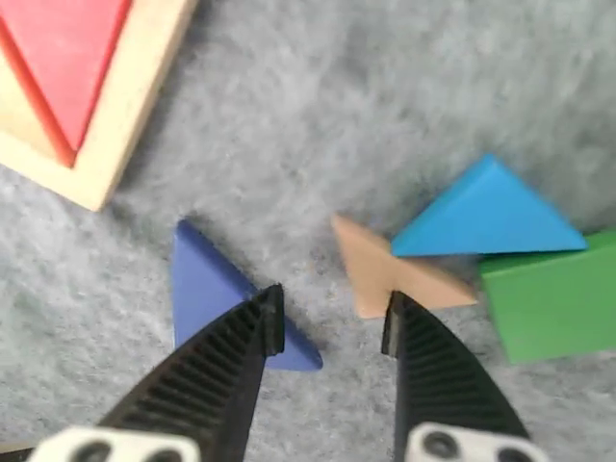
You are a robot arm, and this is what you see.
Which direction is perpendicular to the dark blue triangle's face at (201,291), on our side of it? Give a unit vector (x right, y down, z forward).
x=-0.09, y=0.52, z=-0.85
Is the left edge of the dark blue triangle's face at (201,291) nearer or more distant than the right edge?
more distant
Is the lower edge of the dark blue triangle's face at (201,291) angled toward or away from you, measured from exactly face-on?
away from me
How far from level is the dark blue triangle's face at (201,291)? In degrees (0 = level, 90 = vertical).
0°
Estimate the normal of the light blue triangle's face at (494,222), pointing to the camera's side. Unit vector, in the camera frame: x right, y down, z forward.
x=-0.12, y=0.56, z=-0.82
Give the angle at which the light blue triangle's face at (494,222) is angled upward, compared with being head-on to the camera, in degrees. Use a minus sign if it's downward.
-34
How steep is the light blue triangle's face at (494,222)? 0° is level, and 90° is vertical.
3°
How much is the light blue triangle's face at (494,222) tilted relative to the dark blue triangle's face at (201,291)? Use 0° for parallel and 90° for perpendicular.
3°
